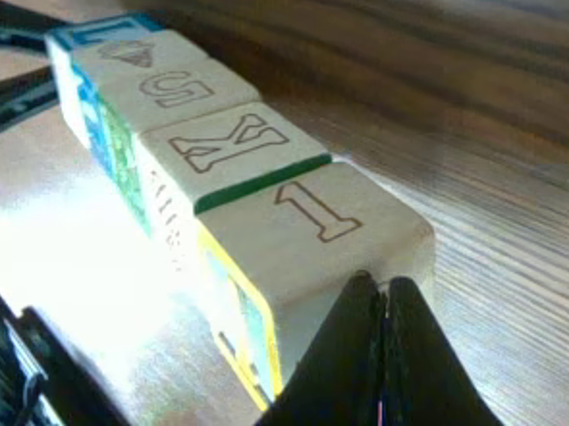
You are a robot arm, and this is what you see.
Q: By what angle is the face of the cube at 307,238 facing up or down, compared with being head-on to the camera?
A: Up by 49°.
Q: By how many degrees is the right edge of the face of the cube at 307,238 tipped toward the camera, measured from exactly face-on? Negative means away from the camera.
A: 9
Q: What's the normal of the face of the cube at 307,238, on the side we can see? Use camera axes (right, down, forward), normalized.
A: x=-0.12, y=-0.78, z=-0.62
